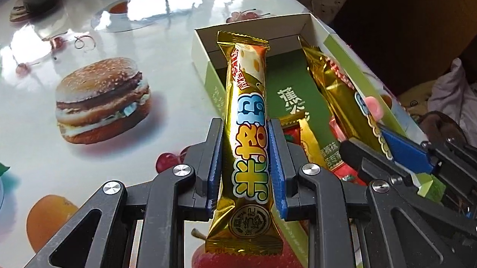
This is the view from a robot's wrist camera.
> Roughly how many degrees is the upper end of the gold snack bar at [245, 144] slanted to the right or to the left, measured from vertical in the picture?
0°
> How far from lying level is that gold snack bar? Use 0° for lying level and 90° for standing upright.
3°
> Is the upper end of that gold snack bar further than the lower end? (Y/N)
Y
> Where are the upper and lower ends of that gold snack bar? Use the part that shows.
[245, 31] and [244, 255]
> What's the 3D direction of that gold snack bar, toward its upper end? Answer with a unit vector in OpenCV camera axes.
(0.02, -0.93, 0.36)
